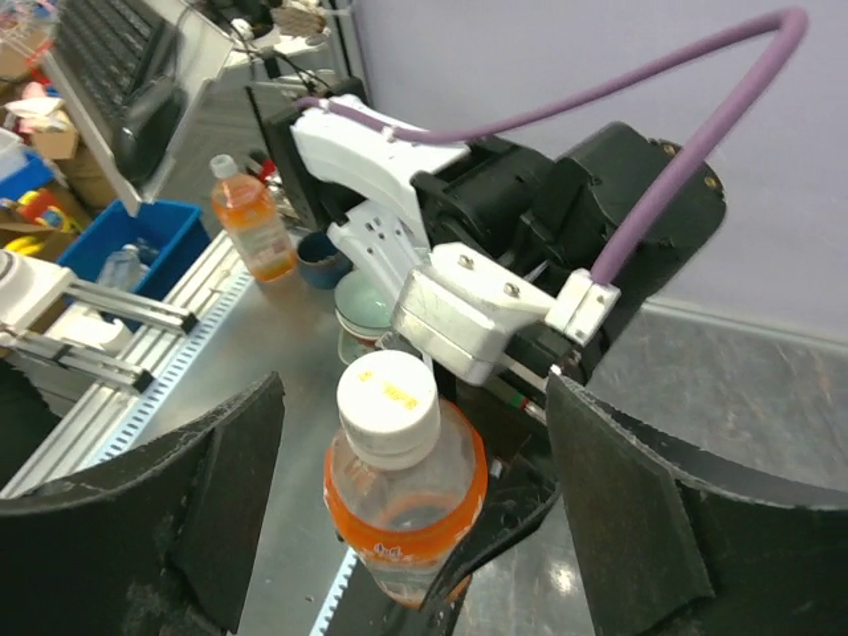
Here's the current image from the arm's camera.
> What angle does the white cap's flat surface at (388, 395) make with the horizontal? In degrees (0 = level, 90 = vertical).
3°
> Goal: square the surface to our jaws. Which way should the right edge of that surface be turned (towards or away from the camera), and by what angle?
Turn it away from the camera by 5°
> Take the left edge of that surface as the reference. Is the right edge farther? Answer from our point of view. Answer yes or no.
No
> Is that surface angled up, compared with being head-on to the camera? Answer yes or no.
Yes
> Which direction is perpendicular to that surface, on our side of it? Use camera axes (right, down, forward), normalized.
(-0.08, -0.57, -0.82)
